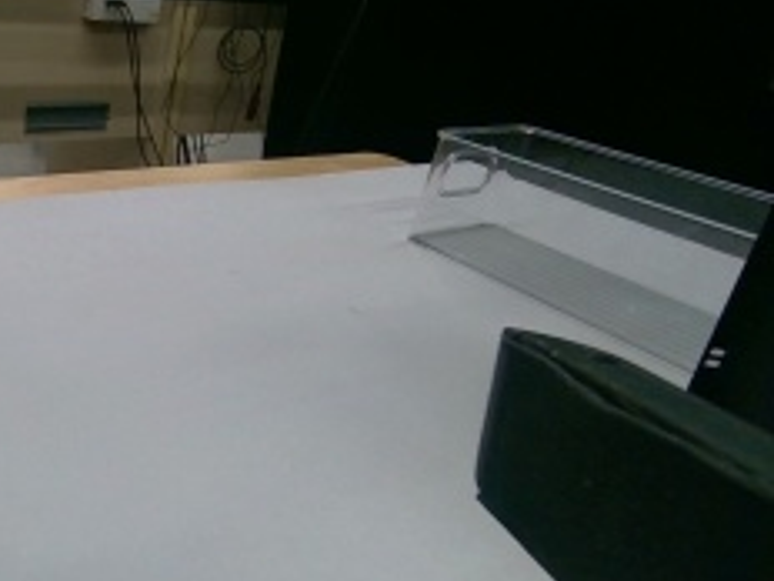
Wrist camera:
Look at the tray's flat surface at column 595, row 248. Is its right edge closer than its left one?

yes

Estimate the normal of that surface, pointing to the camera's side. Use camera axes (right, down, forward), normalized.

(-0.61, 0.14, -0.78)

